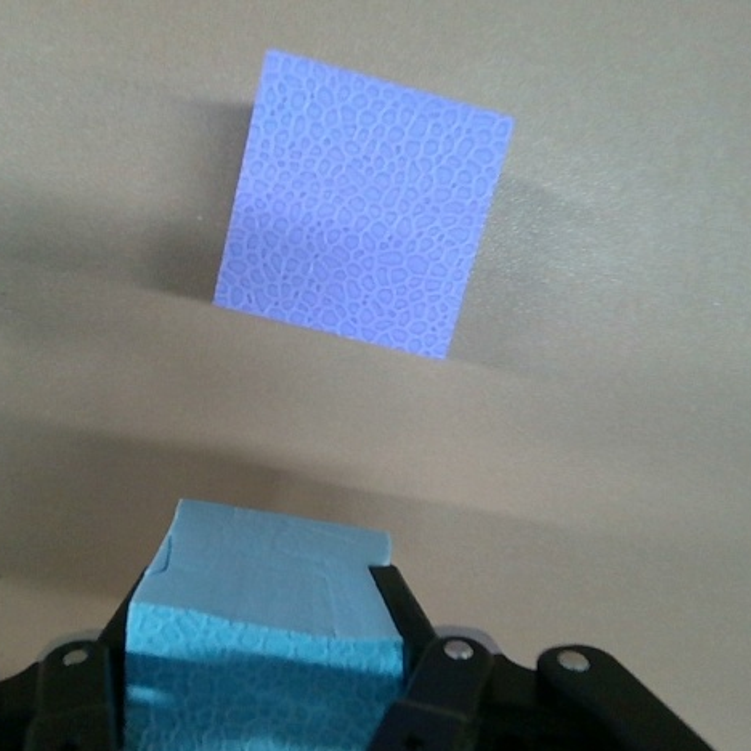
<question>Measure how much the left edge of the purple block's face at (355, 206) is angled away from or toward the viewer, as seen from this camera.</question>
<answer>Toward the viewer by 6°.</answer>
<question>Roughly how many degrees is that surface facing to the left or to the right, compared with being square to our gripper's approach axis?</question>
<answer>To the right by 2°.</answer>
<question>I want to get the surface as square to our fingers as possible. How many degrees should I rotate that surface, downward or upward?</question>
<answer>Turn it upward by 6°.</answer>
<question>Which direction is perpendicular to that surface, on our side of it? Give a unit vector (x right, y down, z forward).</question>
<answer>[0.13, 0.20, -0.97]</answer>
